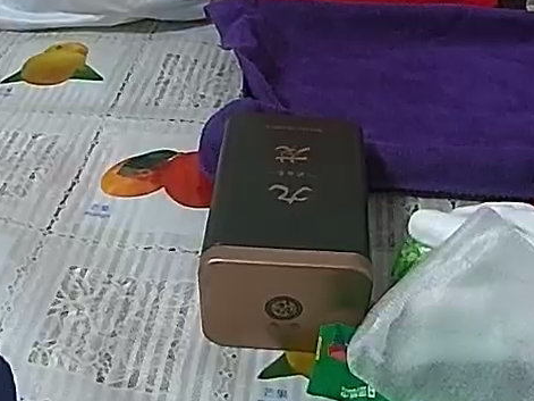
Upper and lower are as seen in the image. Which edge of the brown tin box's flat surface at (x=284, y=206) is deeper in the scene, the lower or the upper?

The upper edge.

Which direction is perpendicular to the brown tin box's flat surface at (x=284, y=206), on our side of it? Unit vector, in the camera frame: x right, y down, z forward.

(0.00, -0.74, -0.67)

